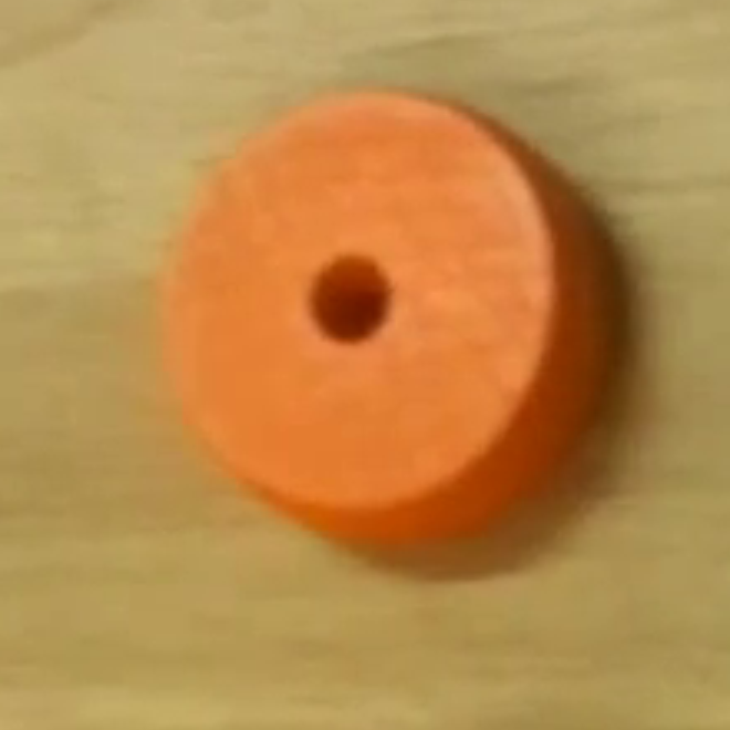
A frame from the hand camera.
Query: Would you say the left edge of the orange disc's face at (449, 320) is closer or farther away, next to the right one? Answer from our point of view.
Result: Farther away.
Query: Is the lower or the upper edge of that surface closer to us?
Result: The lower edge.
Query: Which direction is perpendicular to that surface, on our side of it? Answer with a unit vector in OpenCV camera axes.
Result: [-0.49, -0.26, -0.83]
